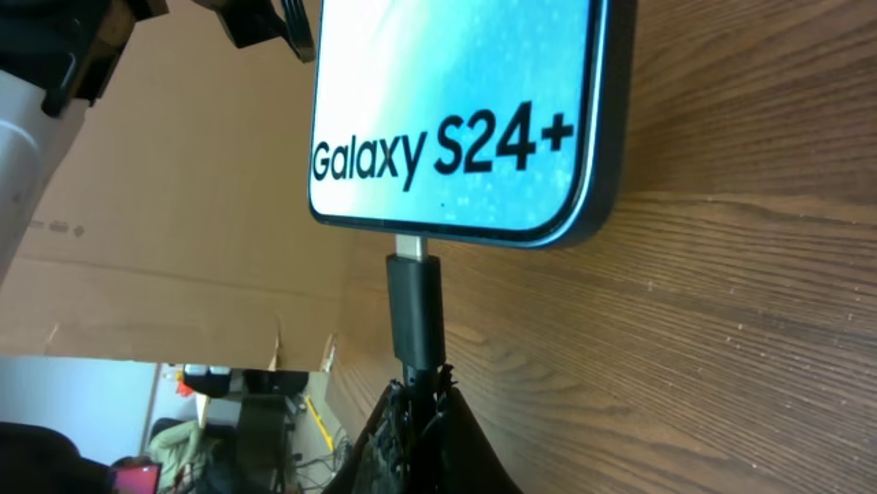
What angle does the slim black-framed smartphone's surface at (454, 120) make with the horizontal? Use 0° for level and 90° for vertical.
16 degrees.
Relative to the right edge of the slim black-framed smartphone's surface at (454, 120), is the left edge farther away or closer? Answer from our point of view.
Farther away.
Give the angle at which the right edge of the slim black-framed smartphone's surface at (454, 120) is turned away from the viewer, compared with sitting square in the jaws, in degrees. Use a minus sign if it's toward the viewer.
-44
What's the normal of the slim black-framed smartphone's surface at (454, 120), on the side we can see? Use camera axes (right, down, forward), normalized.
x=-0.70, y=-0.04, z=-0.71
